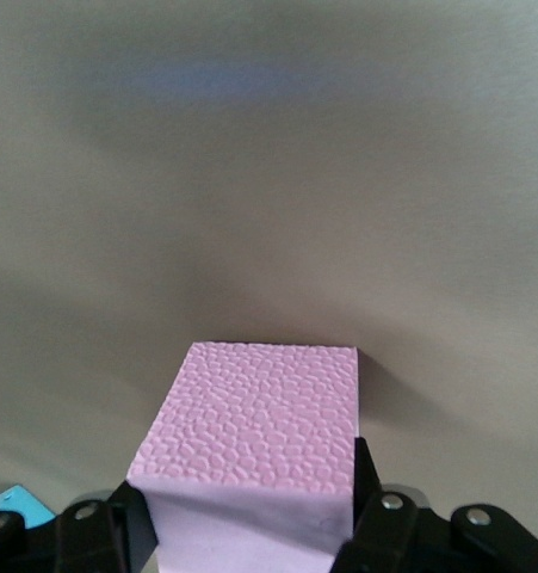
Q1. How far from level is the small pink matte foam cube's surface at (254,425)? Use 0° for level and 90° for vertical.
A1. 89 degrees.

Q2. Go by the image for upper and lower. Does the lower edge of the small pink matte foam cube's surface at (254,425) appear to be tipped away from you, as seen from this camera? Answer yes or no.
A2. No.

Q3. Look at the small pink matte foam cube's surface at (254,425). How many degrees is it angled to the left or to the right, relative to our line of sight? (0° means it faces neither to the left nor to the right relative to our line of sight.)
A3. 9 degrees to the left.

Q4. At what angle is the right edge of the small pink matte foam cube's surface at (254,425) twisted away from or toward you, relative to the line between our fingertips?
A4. 3 degrees toward me.

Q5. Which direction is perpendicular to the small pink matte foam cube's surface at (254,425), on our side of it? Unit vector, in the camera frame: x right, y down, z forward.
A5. x=-0.08, y=-0.87, z=-0.48

